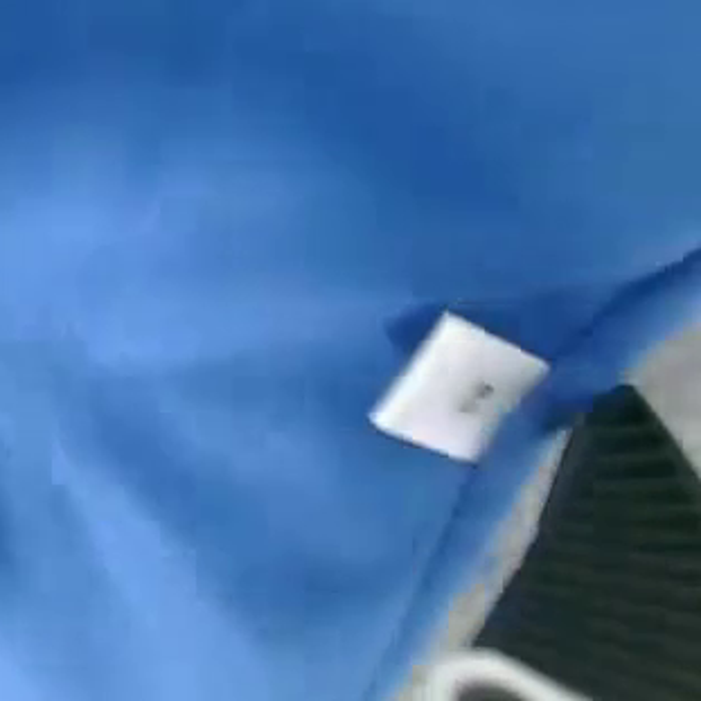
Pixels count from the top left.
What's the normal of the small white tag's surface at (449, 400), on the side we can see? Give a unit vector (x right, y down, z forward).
x=0.17, y=0.55, z=-0.82
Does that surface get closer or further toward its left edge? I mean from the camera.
closer
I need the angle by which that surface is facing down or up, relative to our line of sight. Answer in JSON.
{"direction": "down", "degrees": 37}
